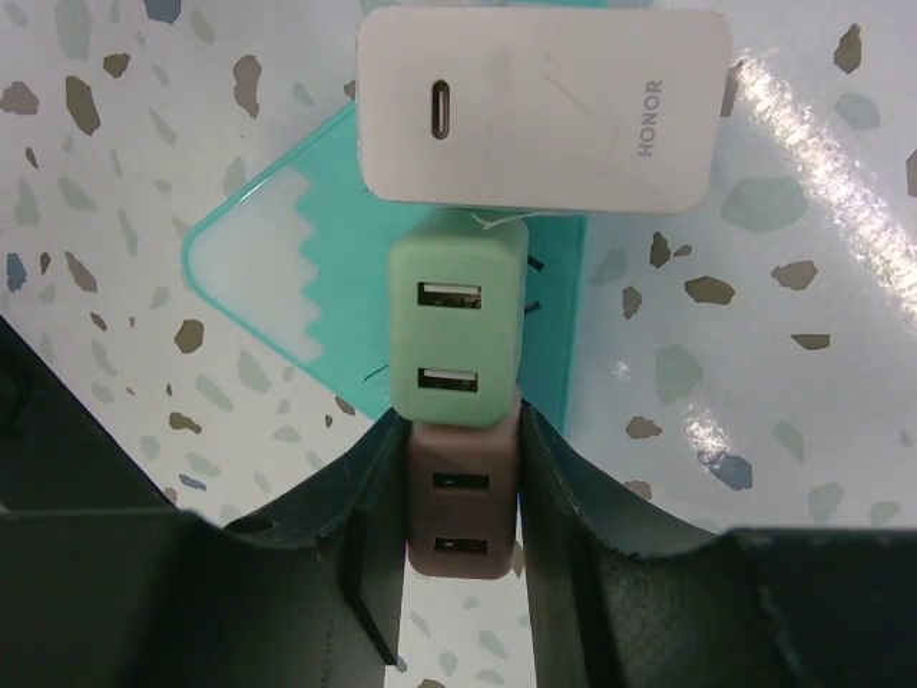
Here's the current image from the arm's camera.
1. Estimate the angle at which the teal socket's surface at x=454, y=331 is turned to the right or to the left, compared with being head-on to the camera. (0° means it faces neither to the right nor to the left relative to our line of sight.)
7° left
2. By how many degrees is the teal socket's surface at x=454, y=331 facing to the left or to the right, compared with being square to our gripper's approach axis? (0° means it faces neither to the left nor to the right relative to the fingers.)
6° left
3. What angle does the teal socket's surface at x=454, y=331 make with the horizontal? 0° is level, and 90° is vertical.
13°
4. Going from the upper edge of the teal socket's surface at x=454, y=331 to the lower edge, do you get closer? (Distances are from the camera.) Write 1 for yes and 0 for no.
0
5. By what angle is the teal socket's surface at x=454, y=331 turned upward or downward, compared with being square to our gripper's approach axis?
27° up
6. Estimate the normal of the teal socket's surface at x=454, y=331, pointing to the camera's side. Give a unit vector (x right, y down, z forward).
[-0.11, 0.38, -0.92]
